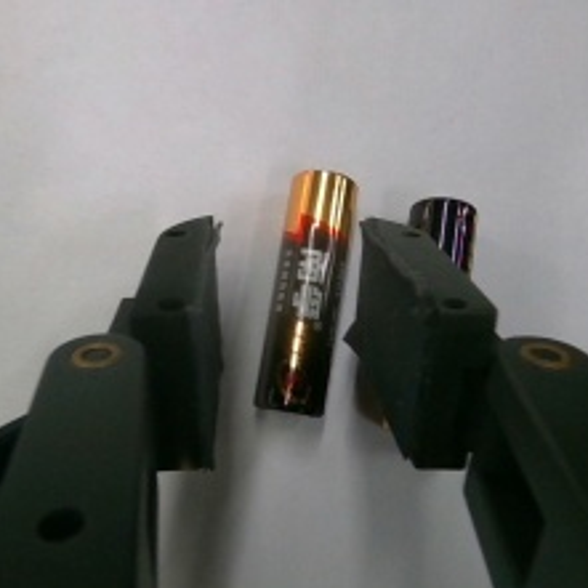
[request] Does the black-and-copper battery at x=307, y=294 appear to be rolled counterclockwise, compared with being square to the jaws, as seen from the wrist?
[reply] no
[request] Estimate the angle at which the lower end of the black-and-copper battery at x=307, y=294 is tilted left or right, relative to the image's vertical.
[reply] left by 9 deg
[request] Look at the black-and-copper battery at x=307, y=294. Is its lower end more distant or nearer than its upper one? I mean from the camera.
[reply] nearer
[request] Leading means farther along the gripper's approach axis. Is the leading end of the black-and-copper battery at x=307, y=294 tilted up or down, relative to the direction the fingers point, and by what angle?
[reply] up by 64 deg
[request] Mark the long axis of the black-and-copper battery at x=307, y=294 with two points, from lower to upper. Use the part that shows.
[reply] x=287, y=413 and x=326, y=172
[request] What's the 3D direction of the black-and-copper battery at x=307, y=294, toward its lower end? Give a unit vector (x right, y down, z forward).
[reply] x=-0.16, y=0.97, z=-0.19
